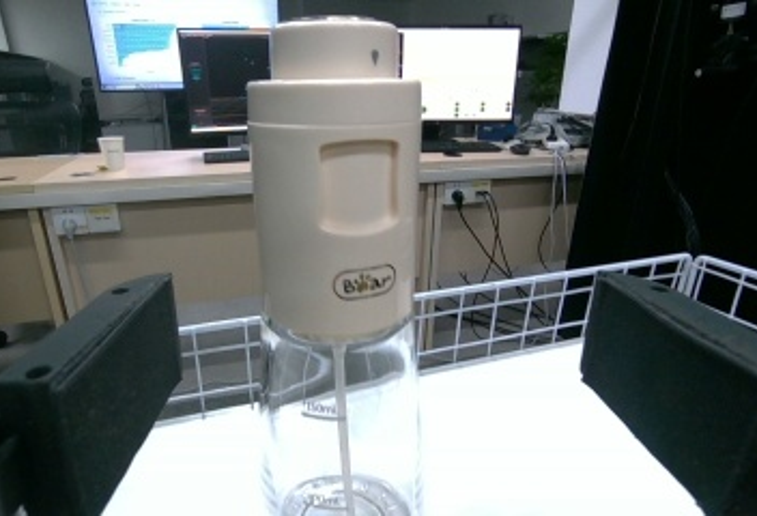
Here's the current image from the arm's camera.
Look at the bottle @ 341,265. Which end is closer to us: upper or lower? The upper end.
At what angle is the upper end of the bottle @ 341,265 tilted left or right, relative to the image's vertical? 1 deg left.
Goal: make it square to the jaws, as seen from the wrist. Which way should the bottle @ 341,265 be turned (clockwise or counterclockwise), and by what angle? Turn it 1 deg clockwise.
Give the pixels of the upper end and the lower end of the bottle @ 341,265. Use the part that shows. 336,18 and 345,515
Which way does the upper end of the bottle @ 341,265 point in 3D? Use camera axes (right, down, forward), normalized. (0.01, -0.96, -0.29)
